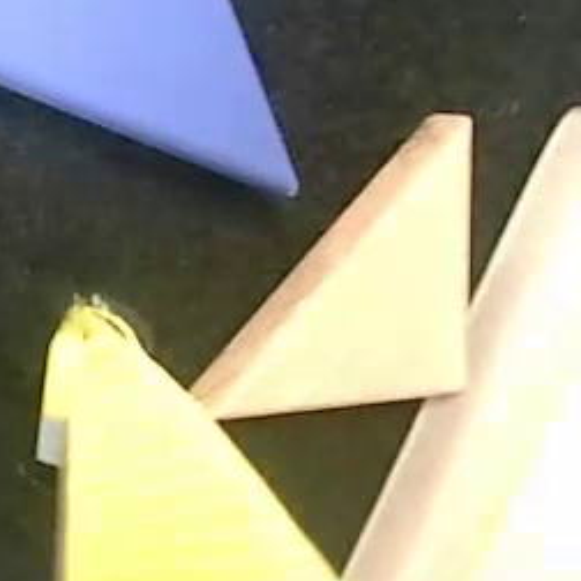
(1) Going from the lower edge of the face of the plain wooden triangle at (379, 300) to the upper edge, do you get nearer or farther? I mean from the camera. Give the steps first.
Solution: Normal (right, down, forward): [0.52, 0.23, -0.82]
Result: Nearer
